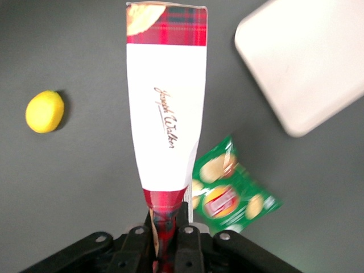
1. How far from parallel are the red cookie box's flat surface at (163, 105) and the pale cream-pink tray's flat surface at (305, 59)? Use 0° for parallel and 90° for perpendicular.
7°.
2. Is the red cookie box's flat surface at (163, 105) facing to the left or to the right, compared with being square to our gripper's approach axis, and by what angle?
6° to the right.
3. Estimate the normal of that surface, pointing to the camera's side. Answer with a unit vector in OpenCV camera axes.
[0.10, 0.14, -0.98]
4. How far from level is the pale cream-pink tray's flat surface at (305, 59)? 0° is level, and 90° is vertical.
4°.
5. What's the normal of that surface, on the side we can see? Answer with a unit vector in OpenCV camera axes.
[-0.01, 0.20, -0.98]
